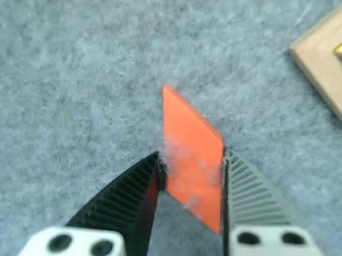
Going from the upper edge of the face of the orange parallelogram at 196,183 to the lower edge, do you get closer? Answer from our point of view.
No.
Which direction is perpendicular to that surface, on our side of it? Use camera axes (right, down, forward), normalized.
[-0.13, 0.40, -0.91]
